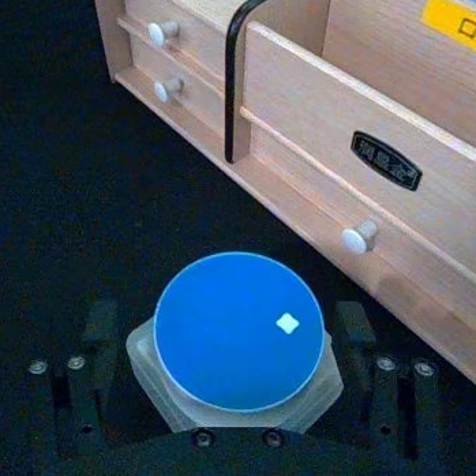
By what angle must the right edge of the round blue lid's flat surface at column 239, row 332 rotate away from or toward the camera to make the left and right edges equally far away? Turn it away from the camera by 1°
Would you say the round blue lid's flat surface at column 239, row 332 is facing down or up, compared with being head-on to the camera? Up
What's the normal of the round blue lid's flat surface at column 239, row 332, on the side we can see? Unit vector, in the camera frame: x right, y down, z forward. [-0.01, -0.57, -0.82]
